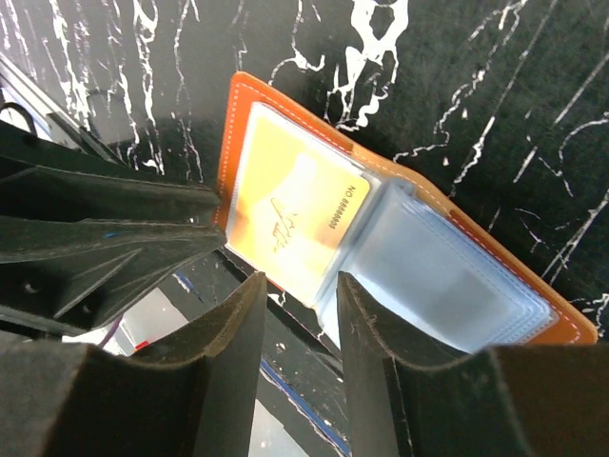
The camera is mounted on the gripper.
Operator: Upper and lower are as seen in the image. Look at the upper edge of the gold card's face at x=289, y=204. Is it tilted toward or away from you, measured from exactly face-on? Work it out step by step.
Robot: Normal (right, down, forward): x=-0.55, y=0.47, z=-0.69
Result: Toward me
